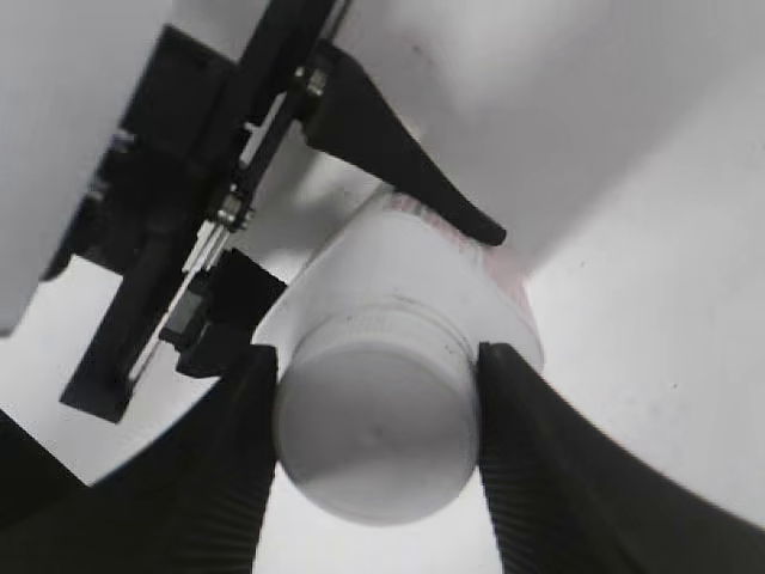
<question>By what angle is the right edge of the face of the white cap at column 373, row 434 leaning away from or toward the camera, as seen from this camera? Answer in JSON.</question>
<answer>{"direction": "toward", "degrees": 11}</answer>
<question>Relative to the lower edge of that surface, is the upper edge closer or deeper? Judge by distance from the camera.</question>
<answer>Closer.</answer>
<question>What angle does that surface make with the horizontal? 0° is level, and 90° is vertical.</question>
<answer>3°.</answer>
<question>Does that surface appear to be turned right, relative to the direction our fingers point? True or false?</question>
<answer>False.</answer>
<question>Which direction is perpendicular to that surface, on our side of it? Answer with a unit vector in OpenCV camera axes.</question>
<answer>[-0.14, 0.32, -0.94]</answer>
